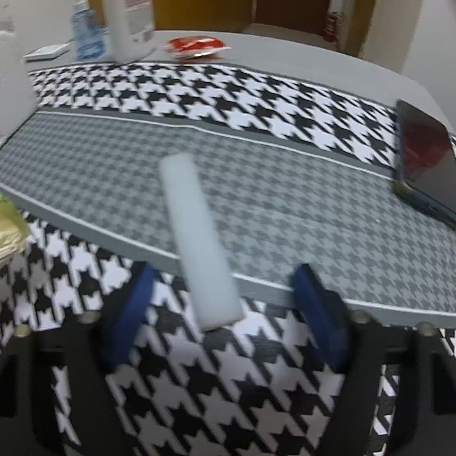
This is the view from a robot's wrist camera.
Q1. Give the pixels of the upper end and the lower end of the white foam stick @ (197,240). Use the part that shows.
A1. (175,154) and (222,326)

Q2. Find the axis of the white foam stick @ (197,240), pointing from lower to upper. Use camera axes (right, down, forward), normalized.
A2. x=-0.29, y=-0.84, z=0.46

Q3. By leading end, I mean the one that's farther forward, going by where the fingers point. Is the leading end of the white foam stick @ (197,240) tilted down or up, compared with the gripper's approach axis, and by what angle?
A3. up by 40°

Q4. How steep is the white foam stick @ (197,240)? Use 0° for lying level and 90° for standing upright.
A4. 1°

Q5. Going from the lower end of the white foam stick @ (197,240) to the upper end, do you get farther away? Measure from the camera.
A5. yes

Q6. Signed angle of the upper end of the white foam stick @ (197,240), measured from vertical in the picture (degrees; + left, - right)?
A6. 15

